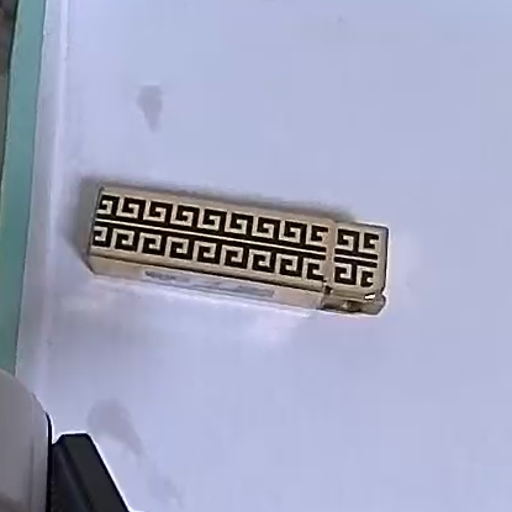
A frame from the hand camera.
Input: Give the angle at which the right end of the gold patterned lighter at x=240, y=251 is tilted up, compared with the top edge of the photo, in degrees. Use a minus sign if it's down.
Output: -11
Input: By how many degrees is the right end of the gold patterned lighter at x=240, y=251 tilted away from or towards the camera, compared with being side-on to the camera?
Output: 1 deg towards the camera
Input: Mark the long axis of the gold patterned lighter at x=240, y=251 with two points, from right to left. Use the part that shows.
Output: x=389, y=282 and x=88, y=221
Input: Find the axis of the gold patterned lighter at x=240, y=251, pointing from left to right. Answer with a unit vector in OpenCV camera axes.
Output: [0.98, 0.19, 0.01]
